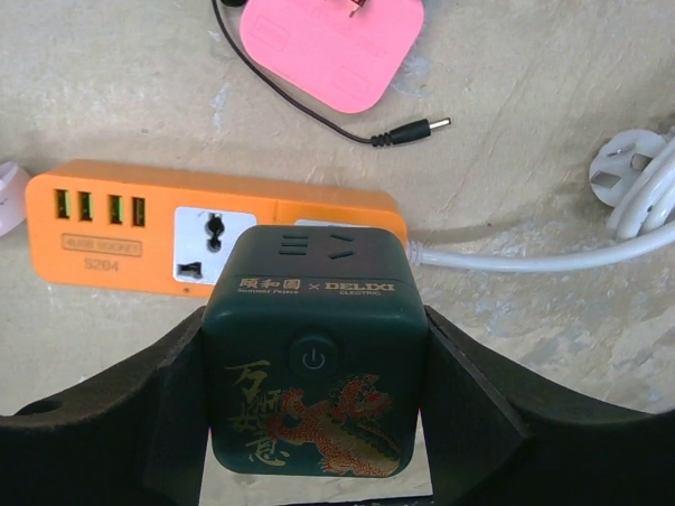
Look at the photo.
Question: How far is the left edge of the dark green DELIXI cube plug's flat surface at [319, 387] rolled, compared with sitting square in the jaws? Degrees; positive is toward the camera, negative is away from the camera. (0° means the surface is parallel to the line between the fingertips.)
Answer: 0

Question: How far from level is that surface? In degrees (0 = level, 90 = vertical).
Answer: 2 degrees

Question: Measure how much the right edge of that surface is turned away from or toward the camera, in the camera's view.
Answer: 0 degrees

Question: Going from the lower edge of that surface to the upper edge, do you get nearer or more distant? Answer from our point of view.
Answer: nearer

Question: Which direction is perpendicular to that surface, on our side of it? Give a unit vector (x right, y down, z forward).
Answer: x=0.03, y=0.31, z=-0.95

